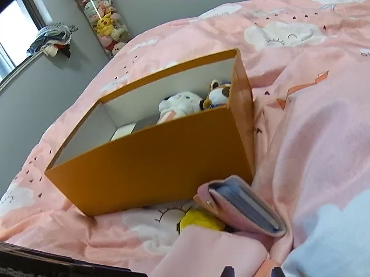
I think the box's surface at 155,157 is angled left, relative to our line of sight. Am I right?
Yes
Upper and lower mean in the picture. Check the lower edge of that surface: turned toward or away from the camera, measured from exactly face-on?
Away
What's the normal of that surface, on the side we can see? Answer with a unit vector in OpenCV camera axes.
x=-0.18, y=0.60, z=-0.78
